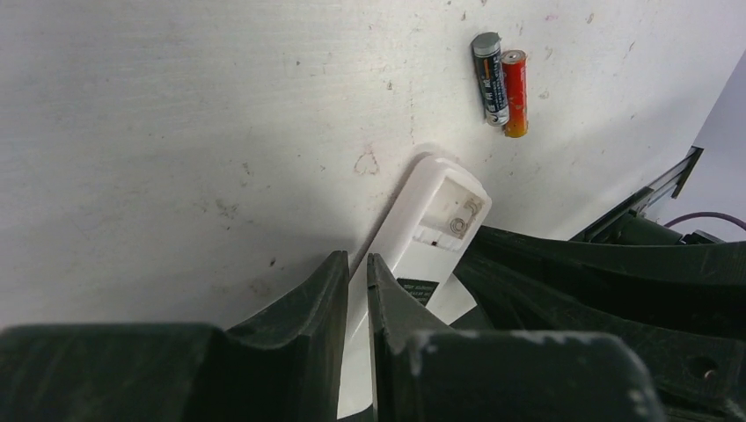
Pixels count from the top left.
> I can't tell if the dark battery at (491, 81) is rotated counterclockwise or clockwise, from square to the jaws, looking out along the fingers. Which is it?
Counterclockwise
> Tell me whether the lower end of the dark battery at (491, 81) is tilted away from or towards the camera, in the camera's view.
Away from the camera
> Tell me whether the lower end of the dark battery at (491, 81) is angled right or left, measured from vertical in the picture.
Right
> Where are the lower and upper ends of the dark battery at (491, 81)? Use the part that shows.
(498, 126) and (483, 33)
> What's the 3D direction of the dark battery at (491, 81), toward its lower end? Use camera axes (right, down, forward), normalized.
x=0.36, y=0.55, z=0.75
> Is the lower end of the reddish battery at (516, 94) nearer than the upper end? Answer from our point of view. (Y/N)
N
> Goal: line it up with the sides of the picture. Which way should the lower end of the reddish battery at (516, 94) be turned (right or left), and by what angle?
Turn it left by 4 degrees
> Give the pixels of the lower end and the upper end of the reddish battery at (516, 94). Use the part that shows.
(519, 137) and (513, 49)
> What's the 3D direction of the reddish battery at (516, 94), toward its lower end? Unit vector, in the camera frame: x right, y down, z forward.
x=0.33, y=0.60, z=0.73
